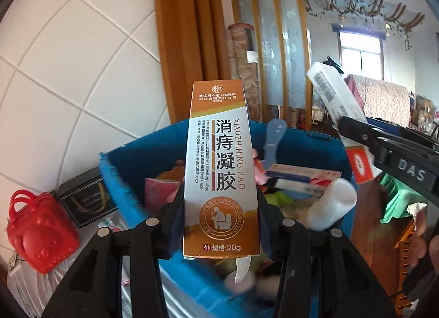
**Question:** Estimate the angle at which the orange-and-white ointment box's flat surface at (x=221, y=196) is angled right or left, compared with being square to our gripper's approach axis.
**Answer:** Left by 6°

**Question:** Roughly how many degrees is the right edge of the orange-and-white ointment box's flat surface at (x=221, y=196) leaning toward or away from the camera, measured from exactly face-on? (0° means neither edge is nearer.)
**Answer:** Toward by 3°

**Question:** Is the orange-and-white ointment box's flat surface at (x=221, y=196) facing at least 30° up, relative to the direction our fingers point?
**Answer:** Yes

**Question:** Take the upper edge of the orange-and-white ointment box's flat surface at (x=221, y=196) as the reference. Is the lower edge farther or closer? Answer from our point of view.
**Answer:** Closer

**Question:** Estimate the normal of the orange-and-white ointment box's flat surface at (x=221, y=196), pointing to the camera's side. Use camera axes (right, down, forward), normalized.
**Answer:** x=-0.05, y=-0.40, z=-0.92

